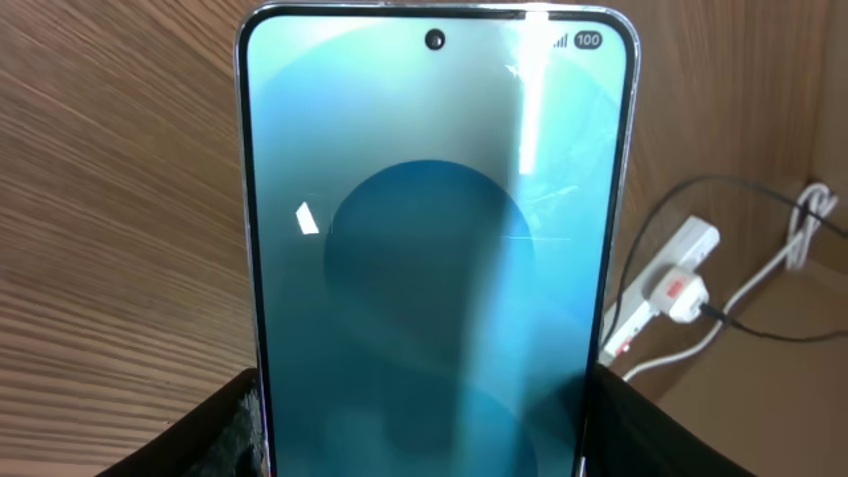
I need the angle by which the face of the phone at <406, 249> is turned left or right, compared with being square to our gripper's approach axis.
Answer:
2 degrees right.
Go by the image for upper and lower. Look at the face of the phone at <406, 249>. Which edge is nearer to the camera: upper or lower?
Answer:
Upper.
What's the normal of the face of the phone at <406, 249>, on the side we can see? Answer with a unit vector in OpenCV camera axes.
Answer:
(0.03, 0.26, -0.97)
